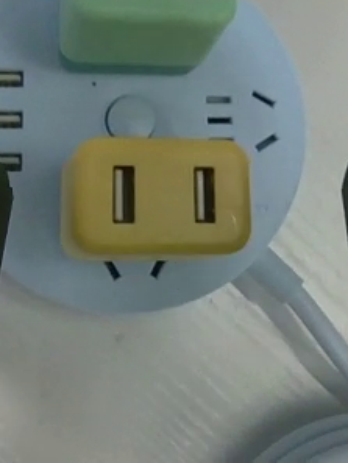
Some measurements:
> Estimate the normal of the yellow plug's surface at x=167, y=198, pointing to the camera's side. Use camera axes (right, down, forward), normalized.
(0.21, -0.03, -0.98)
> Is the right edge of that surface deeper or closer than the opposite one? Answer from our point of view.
deeper
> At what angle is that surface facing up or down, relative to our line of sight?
4 degrees up
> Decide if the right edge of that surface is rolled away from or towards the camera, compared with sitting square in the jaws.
away
